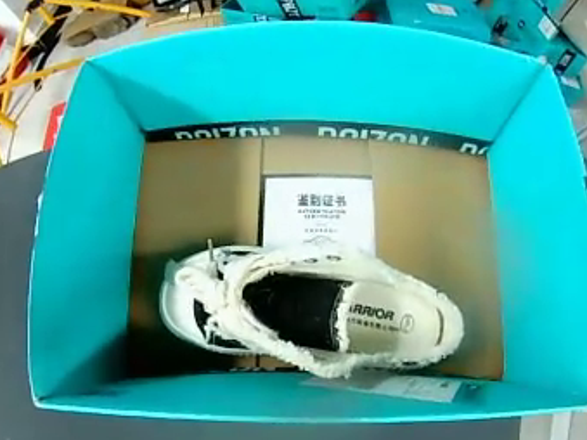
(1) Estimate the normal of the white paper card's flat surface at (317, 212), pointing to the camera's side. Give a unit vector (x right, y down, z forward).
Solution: x=-0.07, y=-0.32, z=-0.95
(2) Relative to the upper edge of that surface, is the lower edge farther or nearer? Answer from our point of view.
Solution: nearer
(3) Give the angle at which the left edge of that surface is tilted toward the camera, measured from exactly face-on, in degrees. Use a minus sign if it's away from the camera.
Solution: -1
